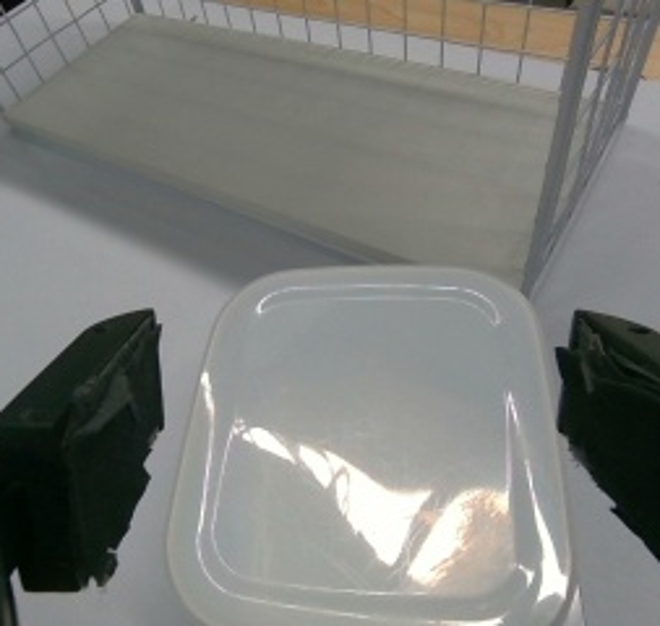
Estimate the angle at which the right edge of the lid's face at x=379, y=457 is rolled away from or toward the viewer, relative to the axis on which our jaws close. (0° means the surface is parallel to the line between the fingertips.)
10 degrees toward
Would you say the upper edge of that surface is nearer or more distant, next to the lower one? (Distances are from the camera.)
more distant
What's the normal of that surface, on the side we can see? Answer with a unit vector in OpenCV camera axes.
[-0.14, -0.58, -0.80]
